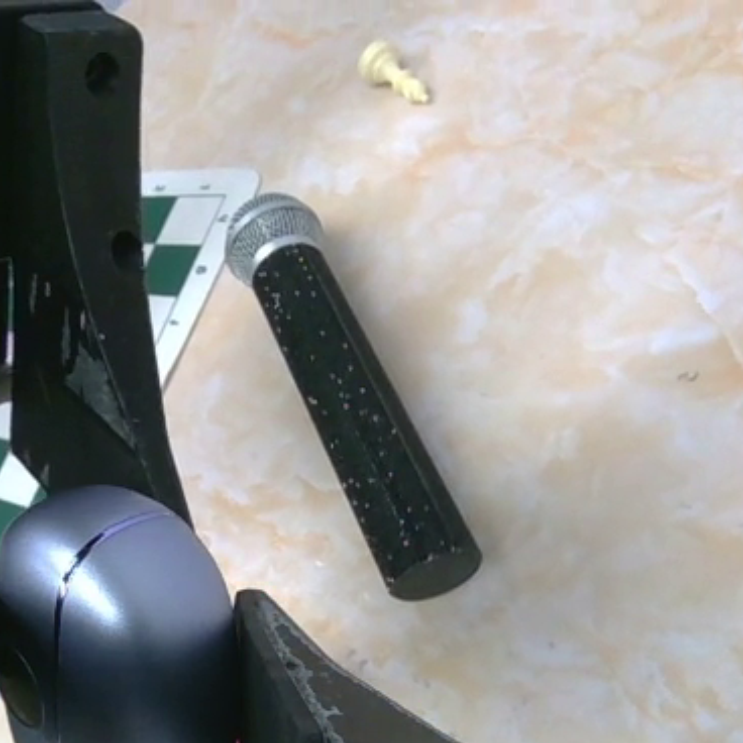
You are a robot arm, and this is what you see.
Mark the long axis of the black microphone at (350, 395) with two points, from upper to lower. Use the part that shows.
(257, 197) and (441, 593)
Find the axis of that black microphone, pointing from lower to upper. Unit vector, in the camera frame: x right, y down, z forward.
x=-0.36, y=-0.73, z=0.58
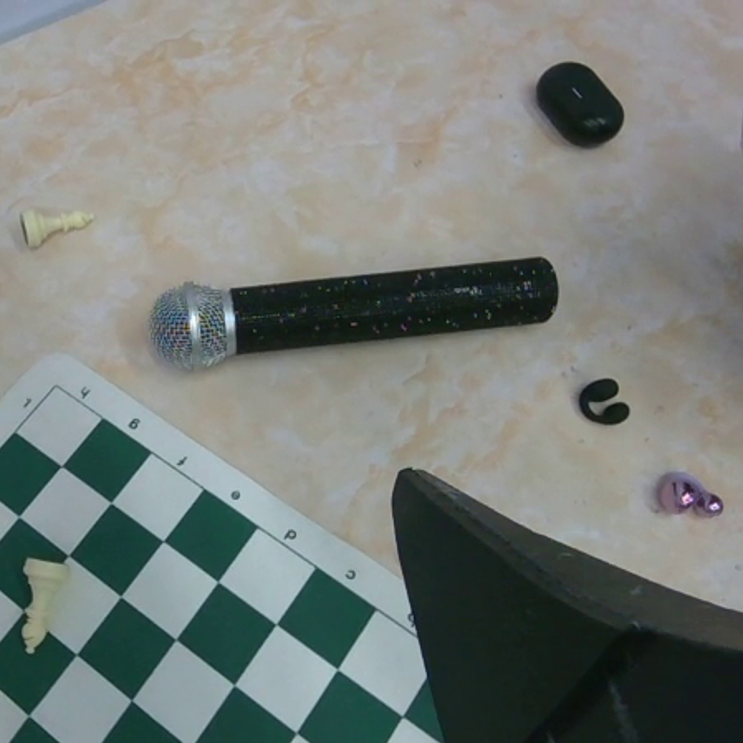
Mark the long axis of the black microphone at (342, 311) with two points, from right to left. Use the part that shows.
(557, 286) and (151, 334)
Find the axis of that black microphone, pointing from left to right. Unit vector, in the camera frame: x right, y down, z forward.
x=0.95, y=-0.12, z=0.30
